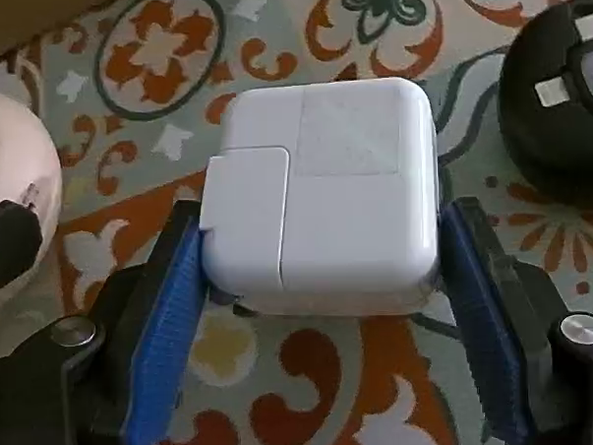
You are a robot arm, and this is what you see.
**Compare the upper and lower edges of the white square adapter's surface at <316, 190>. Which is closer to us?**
Lower

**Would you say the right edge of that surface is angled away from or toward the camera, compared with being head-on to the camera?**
Toward

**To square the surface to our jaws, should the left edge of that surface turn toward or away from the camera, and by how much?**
Turn it 11° toward the camera

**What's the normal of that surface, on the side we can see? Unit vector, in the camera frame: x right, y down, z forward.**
x=-0.22, y=-0.31, z=-0.92

